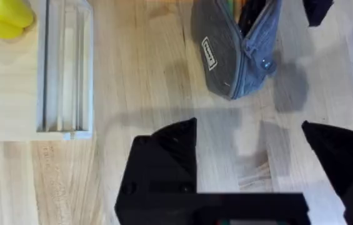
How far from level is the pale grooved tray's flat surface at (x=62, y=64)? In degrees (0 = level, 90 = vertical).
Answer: 59°
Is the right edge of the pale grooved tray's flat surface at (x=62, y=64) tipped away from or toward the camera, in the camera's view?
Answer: away from the camera
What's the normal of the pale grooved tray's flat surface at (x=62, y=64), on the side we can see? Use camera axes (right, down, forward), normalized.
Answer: (0.80, 0.00, -0.60)
